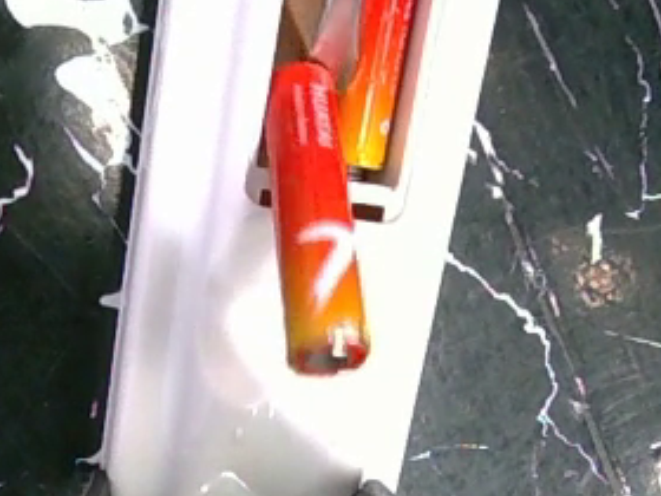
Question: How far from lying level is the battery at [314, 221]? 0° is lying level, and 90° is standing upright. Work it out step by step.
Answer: Ends: lower [334, 373]; upper [292, 61]
Axis, upper to lower (right, down, forward): (0.12, 0.81, -0.57)
Up: (0.34, 0.12, -0.93)
Result: 43°

